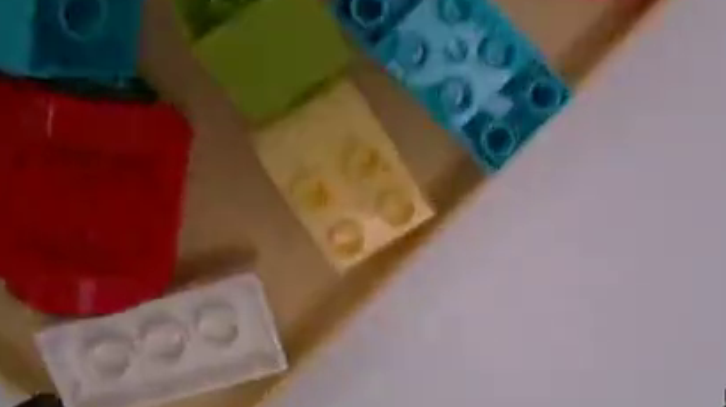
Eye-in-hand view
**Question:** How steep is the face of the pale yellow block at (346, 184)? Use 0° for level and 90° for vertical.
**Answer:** 3 degrees

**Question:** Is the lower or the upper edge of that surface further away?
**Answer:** The lower edge

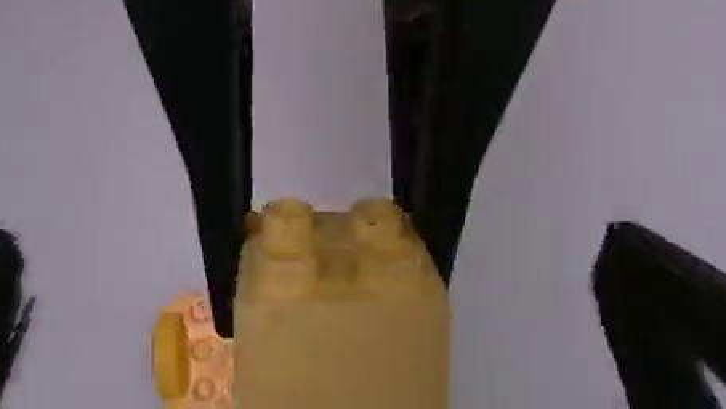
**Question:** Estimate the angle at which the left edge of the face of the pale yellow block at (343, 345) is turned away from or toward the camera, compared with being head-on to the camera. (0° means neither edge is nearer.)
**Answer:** 5 degrees toward the camera

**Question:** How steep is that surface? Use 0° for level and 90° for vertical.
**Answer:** 34 degrees

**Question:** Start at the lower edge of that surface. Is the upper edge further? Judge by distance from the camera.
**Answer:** No

